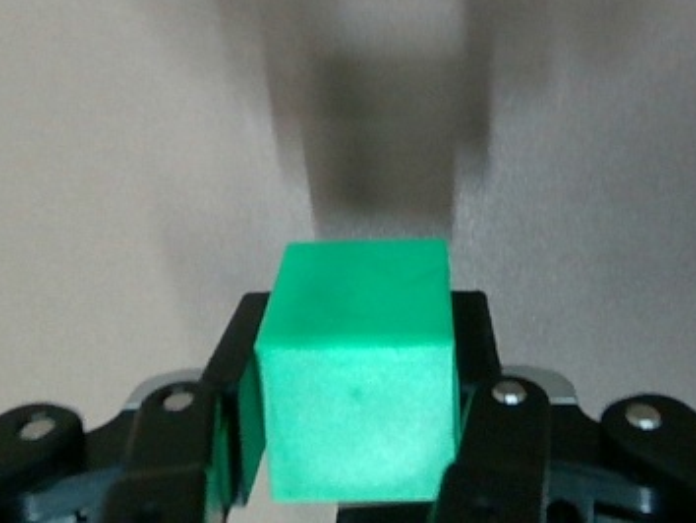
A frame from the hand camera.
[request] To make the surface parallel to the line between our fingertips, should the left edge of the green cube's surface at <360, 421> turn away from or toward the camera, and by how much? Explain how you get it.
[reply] Normal (right, down, forward): x=-0.10, y=0.52, z=-0.85
Line between the fingertips: x=1.00, y=0.00, z=-0.08
Result: Turn it 2° toward the camera.
